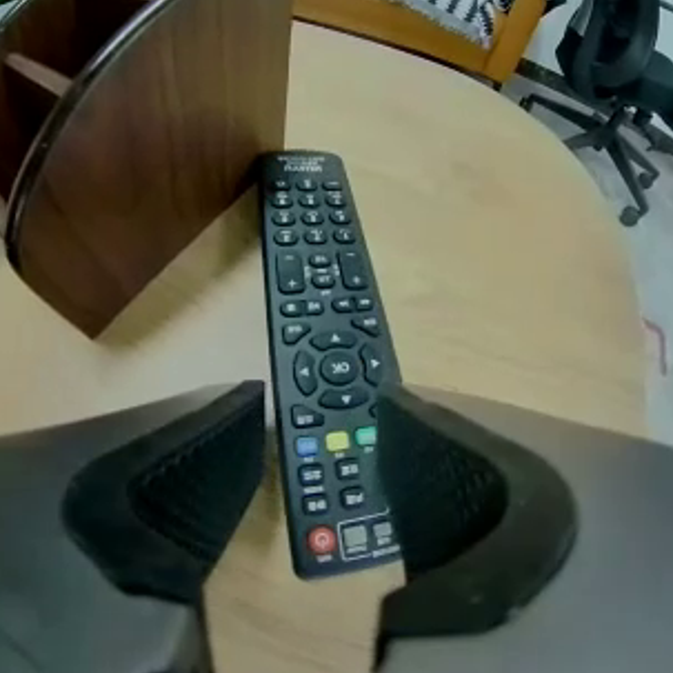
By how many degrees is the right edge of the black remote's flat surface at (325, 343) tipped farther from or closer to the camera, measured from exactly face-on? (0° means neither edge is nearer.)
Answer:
Farther by 7°
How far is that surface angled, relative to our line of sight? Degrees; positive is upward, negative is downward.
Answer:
18
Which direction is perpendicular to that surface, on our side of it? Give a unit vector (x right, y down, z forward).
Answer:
[0.14, -0.33, -0.93]
